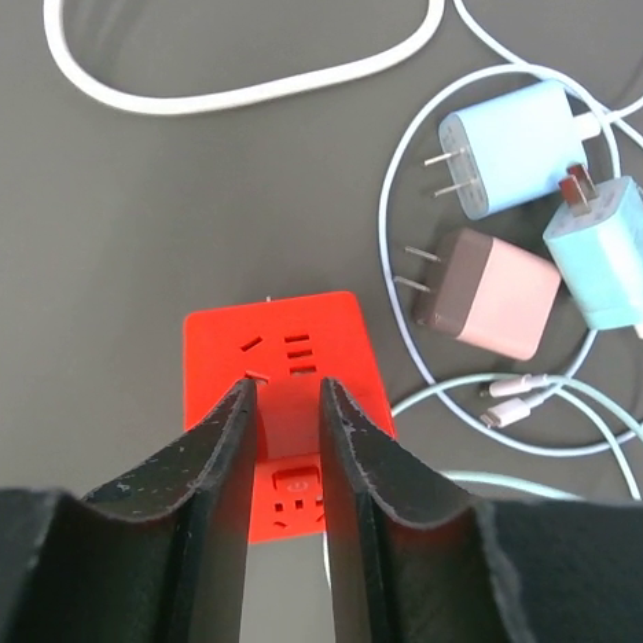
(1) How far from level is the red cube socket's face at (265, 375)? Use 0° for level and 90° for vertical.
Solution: 39 degrees.
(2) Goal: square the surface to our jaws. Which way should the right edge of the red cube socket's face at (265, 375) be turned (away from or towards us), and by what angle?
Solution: Turn it away from us by 1 degree.
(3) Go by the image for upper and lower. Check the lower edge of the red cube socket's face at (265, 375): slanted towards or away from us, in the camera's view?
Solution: Towards us.
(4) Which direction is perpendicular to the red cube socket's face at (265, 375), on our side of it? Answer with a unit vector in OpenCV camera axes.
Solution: x=0.03, y=-0.60, z=-0.80
